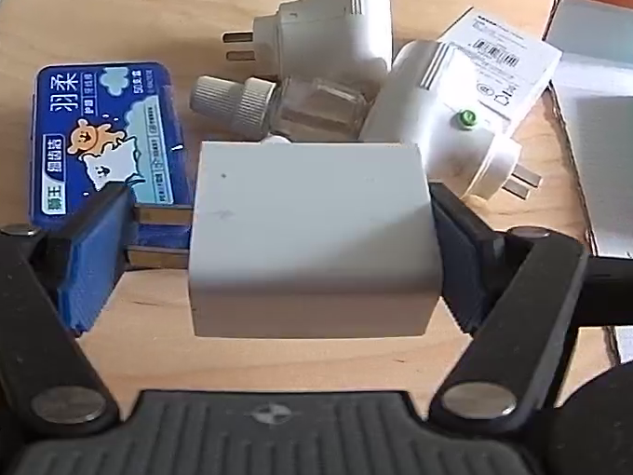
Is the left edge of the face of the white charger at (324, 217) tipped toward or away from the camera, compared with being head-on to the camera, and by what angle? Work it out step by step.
Normal (right, down, forward): [0.03, -0.55, -0.84]
Result: Toward the camera by 3°
